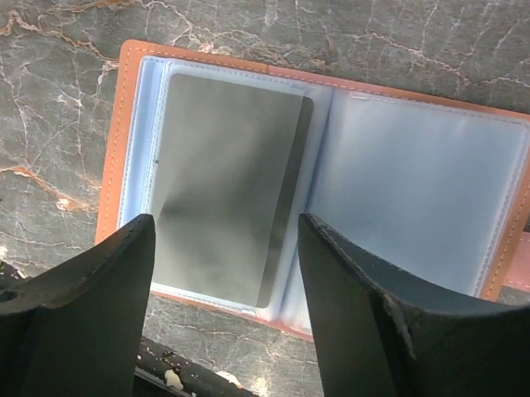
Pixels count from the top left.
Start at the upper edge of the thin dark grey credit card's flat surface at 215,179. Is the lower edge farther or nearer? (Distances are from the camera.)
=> Farther.
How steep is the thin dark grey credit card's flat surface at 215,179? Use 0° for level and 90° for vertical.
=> 2°.
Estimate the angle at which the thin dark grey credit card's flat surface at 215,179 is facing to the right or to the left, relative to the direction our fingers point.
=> 13° to the left.
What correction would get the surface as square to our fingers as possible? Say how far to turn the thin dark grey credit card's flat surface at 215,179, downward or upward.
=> Turn it 38° downward.
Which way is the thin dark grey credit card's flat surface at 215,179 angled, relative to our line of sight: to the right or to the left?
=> To the left.
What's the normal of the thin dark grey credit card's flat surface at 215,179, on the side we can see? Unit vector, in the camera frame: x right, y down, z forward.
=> [-0.10, 0.27, -0.96]
